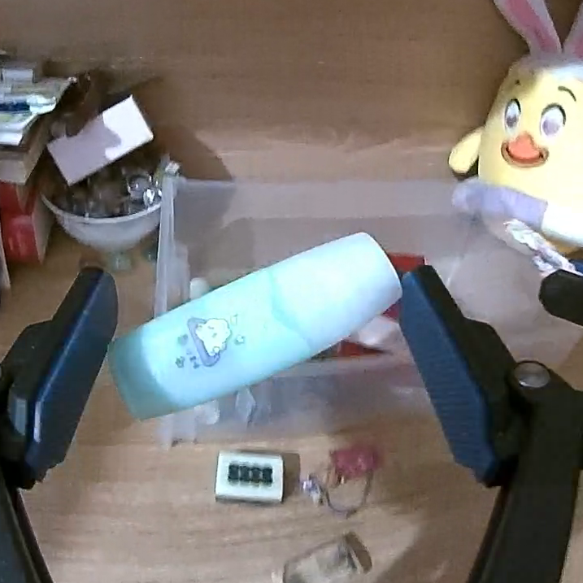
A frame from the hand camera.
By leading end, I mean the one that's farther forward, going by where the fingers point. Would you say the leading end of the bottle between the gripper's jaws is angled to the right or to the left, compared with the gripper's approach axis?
to the right
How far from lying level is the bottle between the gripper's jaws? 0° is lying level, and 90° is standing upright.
18 deg
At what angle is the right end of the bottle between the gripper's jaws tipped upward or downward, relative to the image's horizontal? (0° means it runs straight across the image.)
25 deg upward
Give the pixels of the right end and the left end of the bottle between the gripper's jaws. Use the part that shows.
column 390, row 259 and column 117, row 387
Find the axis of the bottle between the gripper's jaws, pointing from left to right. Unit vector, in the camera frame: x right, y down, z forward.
x=0.89, y=-0.44, z=0.14
